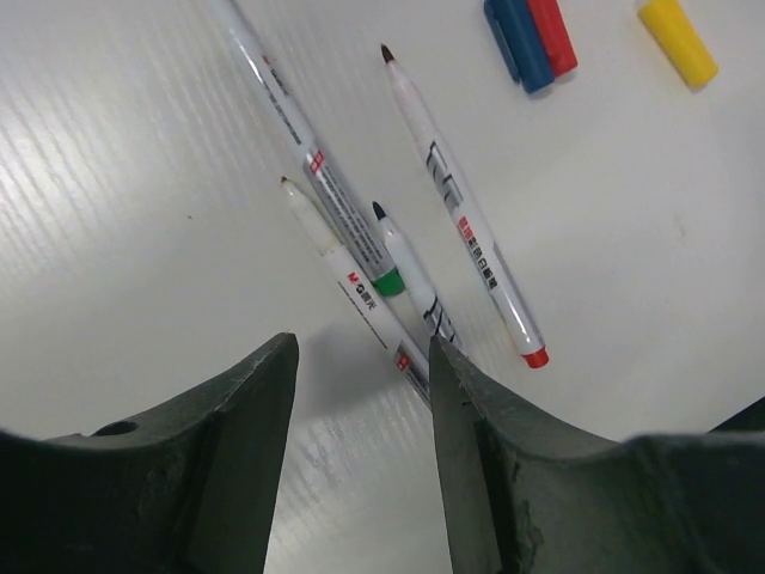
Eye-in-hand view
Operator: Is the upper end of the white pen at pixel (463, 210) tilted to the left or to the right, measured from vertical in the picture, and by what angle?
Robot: to the left by 27 deg
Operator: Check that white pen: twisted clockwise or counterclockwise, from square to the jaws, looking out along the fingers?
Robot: counterclockwise
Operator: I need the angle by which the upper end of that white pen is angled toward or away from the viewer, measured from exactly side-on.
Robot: toward the viewer by 5 deg
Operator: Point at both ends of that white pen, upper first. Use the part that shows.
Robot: (381, 47) and (541, 366)
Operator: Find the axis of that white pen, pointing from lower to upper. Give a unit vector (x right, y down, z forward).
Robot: [-0.47, -0.87, -0.14]
